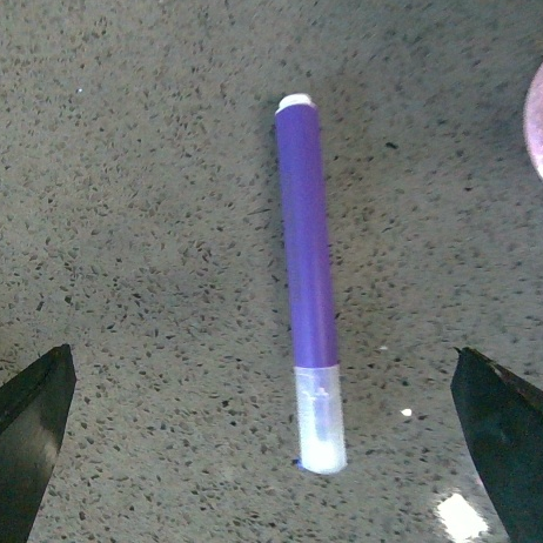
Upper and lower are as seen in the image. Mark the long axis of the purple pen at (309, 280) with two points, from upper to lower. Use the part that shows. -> (293, 94) and (324, 473)
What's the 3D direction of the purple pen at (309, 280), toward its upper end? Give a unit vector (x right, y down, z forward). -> x=-0.07, y=-0.99, z=0.08
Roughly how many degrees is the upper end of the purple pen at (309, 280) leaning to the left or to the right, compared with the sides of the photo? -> left by 5 deg
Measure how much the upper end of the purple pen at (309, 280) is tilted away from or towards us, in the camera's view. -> away by 4 deg
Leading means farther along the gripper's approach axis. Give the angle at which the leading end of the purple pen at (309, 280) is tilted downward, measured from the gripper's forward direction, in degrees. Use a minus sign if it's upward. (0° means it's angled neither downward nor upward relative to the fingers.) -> -54
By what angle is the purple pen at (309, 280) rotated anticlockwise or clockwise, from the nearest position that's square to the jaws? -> anticlockwise by 6 deg
